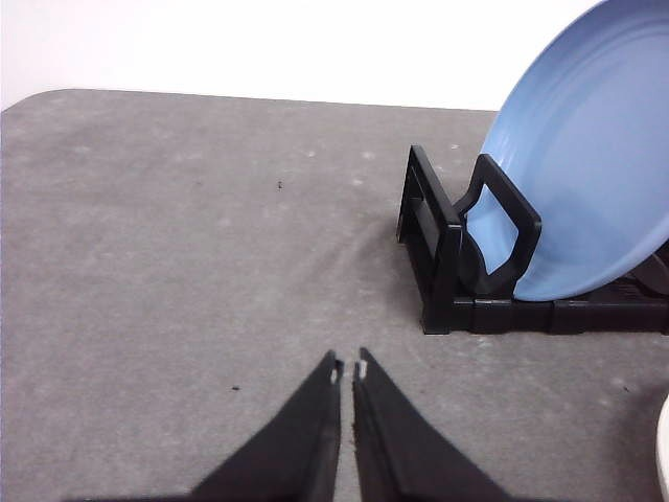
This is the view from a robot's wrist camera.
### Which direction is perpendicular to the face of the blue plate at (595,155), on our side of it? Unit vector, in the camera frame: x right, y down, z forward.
x=-0.93, y=-0.30, z=-0.21

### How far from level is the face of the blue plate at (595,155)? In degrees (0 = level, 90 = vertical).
71°.

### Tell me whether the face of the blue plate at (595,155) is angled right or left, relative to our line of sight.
Left.

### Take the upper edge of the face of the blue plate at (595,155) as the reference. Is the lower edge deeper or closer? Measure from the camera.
Closer.

